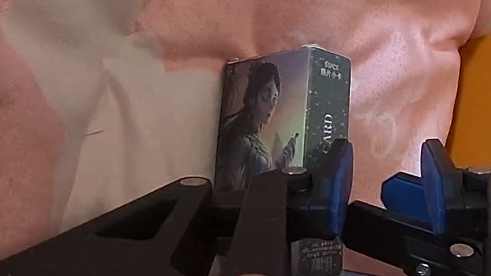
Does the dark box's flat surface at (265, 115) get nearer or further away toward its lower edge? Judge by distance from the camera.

nearer

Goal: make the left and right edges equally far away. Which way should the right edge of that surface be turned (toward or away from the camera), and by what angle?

turn it away from the camera by 52 degrees

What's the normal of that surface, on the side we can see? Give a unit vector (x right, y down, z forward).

x=-0.80, y=-0.14, z=-0.58

